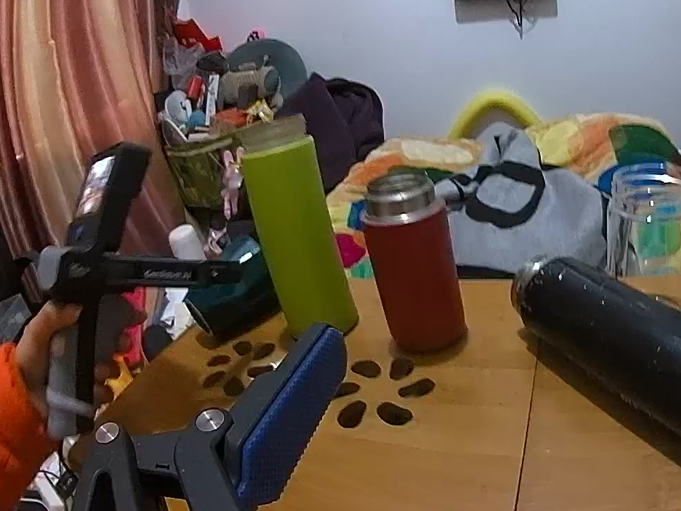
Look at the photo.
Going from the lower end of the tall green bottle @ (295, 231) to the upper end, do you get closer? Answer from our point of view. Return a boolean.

True

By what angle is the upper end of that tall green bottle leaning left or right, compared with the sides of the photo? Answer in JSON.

{"direction": "left", "degrees": 18}

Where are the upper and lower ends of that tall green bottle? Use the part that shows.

(266, 122) and (335, 338)

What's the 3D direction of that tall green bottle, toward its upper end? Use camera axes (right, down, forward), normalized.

(-0.28, -0.88, -0.38)

